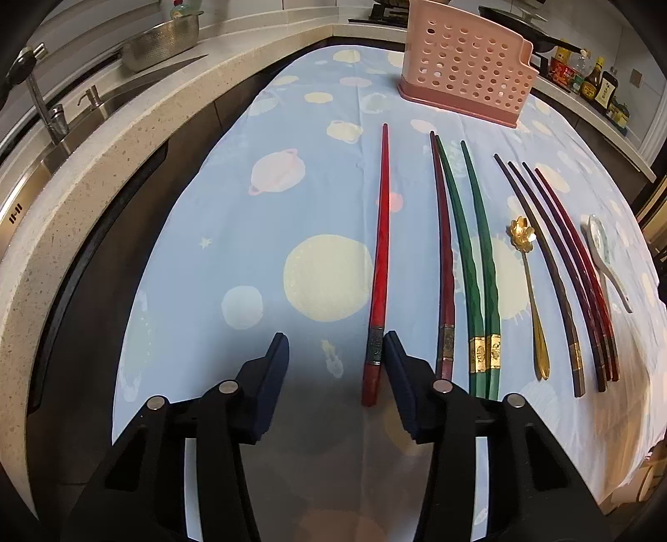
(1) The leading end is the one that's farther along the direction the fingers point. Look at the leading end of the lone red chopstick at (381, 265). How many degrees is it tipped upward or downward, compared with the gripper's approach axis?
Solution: 46° up
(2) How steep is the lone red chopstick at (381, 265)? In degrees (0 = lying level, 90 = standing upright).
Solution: 0°
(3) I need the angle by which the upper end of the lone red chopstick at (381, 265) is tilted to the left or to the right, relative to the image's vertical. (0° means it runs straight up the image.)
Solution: 4° right
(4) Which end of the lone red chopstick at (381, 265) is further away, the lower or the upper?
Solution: upper
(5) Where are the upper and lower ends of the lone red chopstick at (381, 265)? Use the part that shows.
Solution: (385, 123) and (367, 407)
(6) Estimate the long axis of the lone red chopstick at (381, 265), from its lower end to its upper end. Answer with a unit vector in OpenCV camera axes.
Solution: (0.15, -0.87, 0.48)
